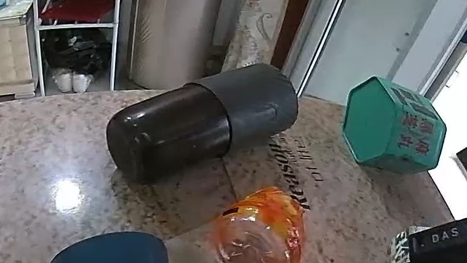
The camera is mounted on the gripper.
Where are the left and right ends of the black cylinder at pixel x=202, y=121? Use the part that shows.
x=113, y=160 and x=293, y=89
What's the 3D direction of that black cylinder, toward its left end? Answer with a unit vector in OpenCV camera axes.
x=-0.75, y=0.33, z=-0.57
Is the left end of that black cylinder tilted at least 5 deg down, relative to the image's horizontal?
Yes
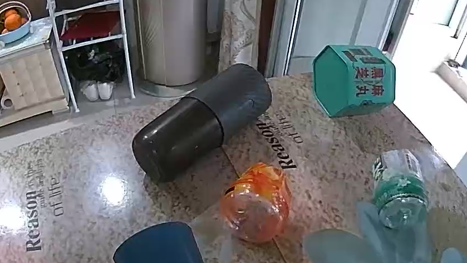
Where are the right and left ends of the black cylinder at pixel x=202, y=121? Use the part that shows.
x=265, y=78 and x=141, y=167
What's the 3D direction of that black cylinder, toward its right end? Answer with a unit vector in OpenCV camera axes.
x=0.68, y=-0.53, z=0.50
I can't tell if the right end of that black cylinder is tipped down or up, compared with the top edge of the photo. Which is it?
Up
